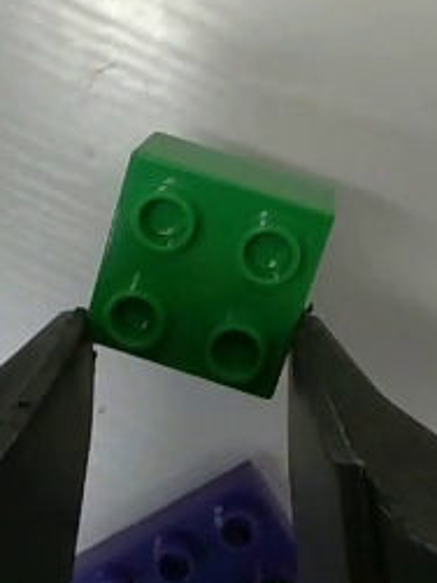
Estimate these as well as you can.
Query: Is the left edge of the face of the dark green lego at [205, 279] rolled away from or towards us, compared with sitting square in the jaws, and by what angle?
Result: away by 5 degrees
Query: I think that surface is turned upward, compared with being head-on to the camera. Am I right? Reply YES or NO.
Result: NO
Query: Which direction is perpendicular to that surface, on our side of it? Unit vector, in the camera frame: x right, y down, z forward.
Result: (-0.10, 0.28, -0.95)
